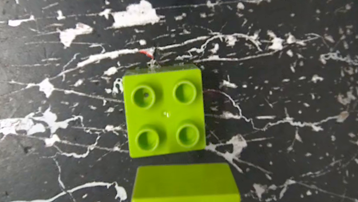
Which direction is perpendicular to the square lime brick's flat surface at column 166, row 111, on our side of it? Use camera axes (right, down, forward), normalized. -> (0.08, 0.21, -0.97)
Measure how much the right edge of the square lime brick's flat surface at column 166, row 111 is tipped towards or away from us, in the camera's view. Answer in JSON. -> {"direction": "away", "degrees": 2}
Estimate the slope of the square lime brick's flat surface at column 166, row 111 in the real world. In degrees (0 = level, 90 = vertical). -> 1°
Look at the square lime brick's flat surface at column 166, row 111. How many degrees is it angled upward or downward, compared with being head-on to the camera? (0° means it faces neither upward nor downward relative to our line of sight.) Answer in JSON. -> {"direction": "down", "degrees": 14}
